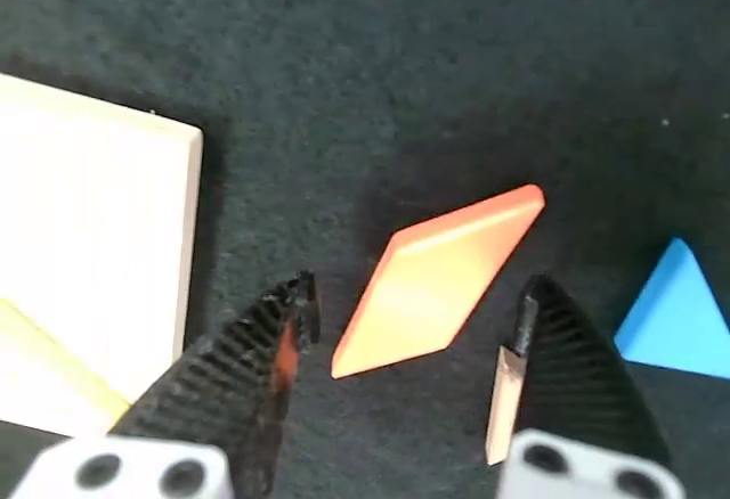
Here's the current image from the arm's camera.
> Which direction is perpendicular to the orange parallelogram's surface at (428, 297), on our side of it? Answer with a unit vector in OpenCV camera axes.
(-0.03, 0.62, -0.79)
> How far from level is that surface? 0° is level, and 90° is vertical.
2°
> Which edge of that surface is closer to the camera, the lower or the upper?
upper
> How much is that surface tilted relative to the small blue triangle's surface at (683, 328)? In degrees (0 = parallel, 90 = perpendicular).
4°
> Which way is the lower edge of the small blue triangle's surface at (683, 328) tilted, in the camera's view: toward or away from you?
away
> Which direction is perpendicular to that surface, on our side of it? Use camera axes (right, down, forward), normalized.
(-0.06, 0.56, -0.82)
